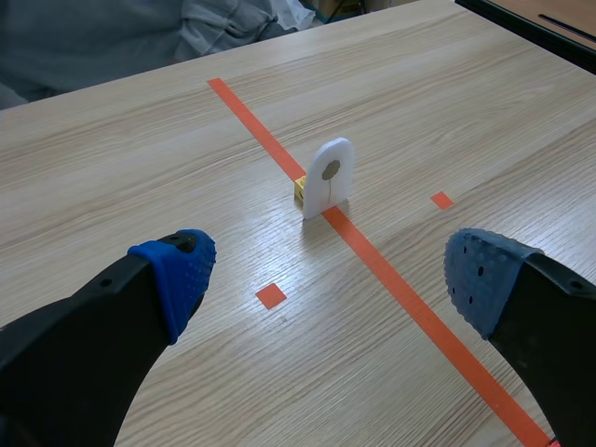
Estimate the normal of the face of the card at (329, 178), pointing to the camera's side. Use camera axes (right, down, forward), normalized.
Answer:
x=0.53, y=0.61, z=-0.59
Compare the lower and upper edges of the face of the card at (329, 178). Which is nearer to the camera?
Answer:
Upper.
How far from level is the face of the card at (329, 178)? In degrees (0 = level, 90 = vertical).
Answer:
82°.
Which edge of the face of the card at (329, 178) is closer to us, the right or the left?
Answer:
Left.
